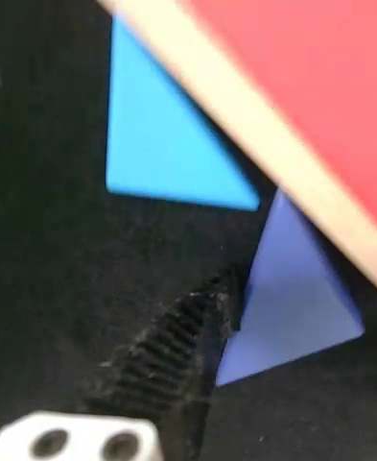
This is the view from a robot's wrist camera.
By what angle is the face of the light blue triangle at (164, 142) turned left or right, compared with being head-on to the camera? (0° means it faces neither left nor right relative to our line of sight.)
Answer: left by 15 degrees
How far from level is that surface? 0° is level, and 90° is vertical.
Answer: 6 degrees
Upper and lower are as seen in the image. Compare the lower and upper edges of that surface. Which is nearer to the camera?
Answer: the upper edge
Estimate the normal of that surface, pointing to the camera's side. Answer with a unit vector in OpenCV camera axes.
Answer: [-0.19, 0.41, -0.89]
